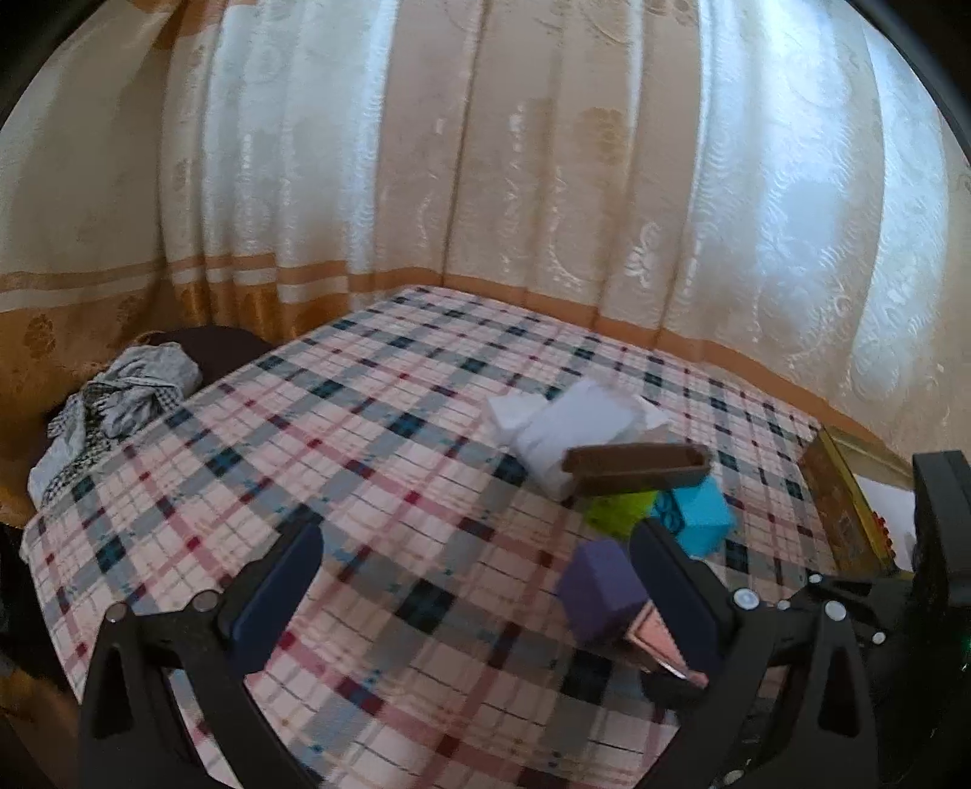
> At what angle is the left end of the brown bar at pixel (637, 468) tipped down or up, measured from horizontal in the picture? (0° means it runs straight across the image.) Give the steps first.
Ends: left (562, 474); right (712, 460)
Result: down by 6 deg
